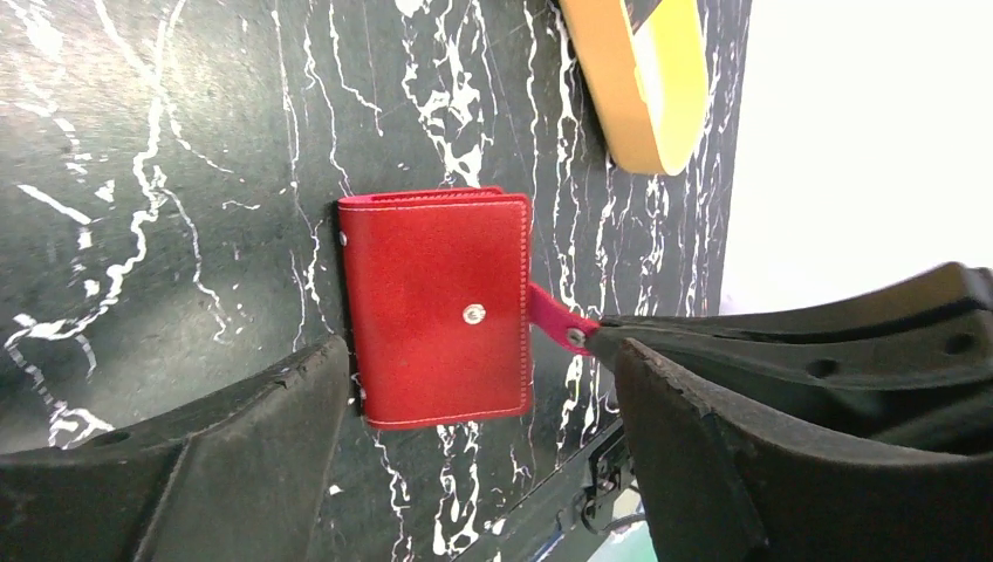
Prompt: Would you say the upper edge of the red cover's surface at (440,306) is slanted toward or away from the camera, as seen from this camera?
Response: toward the camera

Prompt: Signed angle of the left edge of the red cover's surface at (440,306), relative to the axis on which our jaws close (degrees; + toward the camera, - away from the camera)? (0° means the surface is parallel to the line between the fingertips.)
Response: 7

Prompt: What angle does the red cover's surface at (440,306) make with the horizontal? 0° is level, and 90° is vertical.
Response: 43°

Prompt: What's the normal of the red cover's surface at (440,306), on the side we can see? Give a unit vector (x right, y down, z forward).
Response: x=0.14, y=0.30, z=-0.94

